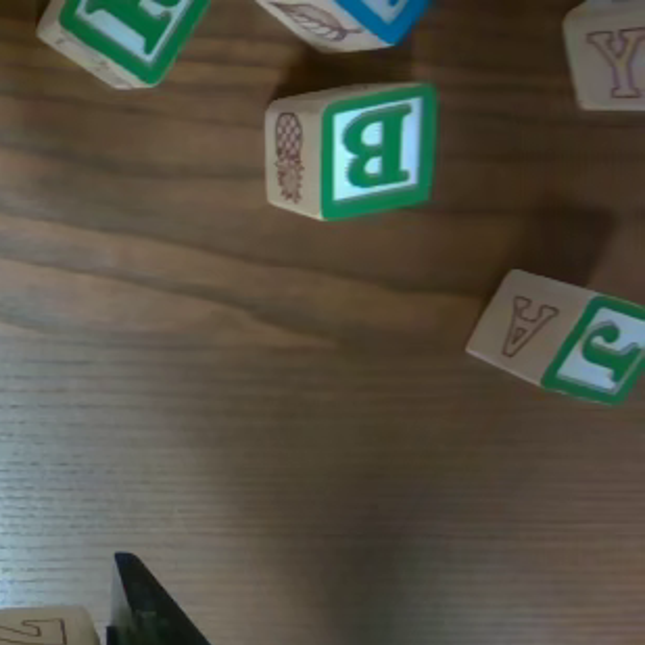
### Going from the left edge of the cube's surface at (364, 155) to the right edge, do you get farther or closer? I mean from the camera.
farther

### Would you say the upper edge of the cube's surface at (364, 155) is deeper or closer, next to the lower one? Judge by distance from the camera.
closer

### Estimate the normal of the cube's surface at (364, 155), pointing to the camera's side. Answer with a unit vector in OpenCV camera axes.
[0.48, 0.32, -0.82]

